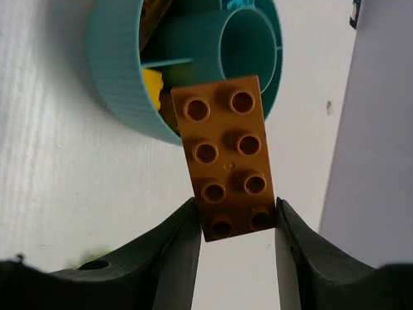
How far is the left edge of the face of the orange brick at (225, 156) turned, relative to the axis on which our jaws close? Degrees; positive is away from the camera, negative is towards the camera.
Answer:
-7
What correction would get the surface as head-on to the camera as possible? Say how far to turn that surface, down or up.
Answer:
turn it 14° up
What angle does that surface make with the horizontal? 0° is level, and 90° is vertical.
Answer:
42°
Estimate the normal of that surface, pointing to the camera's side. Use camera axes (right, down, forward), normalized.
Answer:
(-0.01, 0.23, -0.97)
